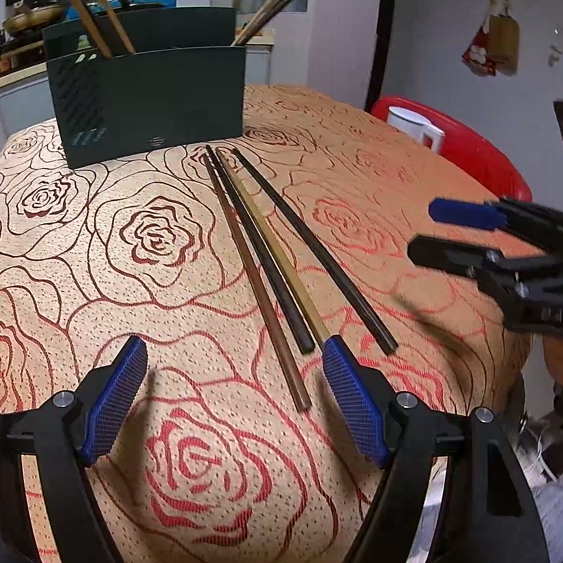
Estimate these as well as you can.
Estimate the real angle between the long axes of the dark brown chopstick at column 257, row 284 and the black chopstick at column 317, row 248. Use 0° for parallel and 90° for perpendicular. 5 deg
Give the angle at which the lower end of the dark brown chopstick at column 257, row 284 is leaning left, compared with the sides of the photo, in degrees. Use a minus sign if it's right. -22
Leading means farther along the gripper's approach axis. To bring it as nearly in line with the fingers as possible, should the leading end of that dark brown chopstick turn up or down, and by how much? Turn it down by 31 deg
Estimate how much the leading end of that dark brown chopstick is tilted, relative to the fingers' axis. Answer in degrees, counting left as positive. 16
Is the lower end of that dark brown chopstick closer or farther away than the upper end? Closer
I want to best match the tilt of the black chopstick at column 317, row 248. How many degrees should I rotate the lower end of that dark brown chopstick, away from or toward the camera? Turn it away from the camera by 1 deg
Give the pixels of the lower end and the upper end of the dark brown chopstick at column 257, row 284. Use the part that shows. column 305, row 410 and column 205, row 158
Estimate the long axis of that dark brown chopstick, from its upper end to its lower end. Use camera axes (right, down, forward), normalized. x=0.35, y=0.73, z=-0.58
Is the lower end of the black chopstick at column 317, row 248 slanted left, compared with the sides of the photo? No
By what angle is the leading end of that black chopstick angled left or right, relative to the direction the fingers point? Left by 22 deg
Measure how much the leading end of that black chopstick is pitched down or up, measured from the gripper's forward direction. Up by 30 deg
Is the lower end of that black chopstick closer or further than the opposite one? Closer
